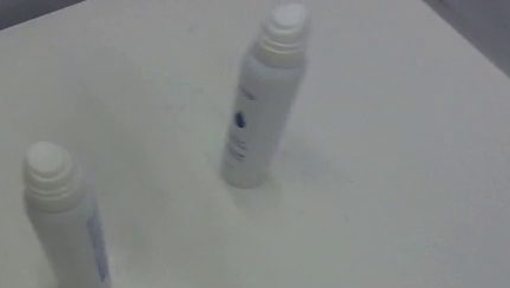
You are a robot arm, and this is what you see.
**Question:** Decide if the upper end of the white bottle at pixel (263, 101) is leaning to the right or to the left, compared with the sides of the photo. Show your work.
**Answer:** Ends: upper (293, 2); lower (237, 187)
Result: to the right

